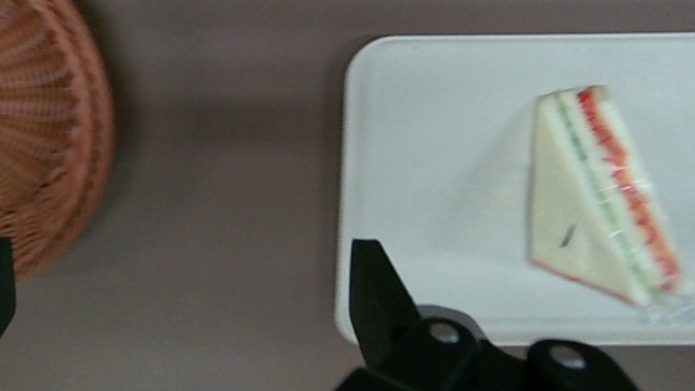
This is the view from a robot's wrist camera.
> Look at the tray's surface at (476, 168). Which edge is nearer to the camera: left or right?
the left edge
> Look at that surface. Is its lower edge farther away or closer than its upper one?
farther away
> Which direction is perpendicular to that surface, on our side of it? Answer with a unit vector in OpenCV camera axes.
(0.17, 0.46, -0.87)
